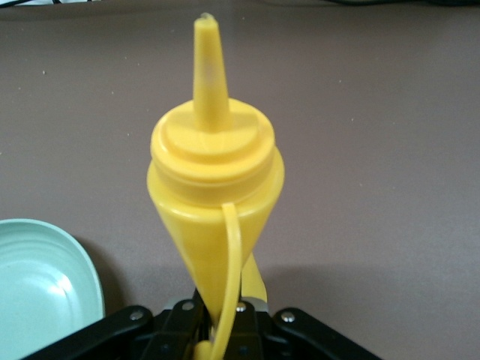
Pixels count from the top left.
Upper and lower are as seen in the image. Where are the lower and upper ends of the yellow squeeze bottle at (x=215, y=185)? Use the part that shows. (x=227, y=357) and (x=205, y=14)
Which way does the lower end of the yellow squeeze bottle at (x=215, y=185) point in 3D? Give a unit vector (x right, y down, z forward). [0.04, 0.97, 0.22]
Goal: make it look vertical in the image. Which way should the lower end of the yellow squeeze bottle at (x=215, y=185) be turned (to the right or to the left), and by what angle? Turn it 4 degrees left
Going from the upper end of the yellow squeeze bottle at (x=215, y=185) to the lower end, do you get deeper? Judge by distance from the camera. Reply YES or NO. YES
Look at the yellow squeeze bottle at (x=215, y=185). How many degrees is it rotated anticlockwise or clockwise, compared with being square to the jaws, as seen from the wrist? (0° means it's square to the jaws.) 2 degrees anticlockwise
